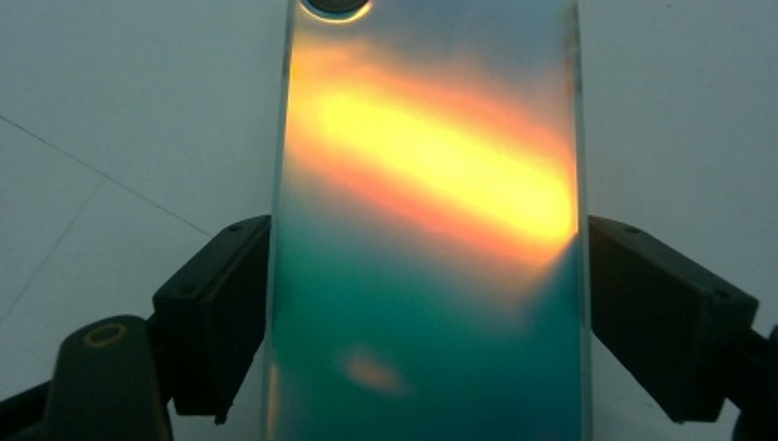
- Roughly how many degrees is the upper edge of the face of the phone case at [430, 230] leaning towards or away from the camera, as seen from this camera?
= 5° away from the camera
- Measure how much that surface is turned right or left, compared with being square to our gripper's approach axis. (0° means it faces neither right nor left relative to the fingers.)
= 1° right
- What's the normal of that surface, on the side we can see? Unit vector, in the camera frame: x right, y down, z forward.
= x=0.02, y=-0.12, z=-0.99
